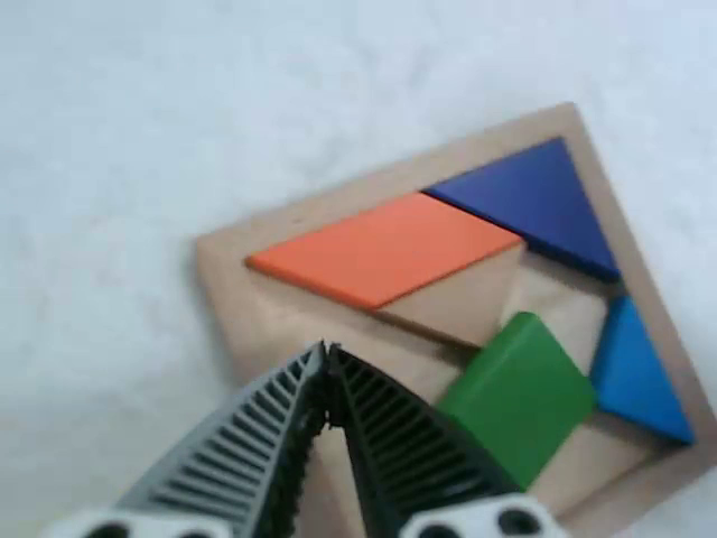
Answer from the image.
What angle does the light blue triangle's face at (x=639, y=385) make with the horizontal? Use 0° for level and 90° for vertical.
0°
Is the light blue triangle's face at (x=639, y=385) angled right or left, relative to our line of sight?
Right
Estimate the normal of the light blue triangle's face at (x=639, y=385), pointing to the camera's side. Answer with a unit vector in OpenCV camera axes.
x=0.18, y=-0.20, z=-0.96
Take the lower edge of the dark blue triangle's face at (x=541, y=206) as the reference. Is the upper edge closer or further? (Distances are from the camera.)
Further
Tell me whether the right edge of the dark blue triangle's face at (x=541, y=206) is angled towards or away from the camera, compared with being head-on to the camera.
Away
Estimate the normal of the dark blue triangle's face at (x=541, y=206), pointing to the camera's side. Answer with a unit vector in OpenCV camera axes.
x=0.18, y=-0.20, z=-0.96
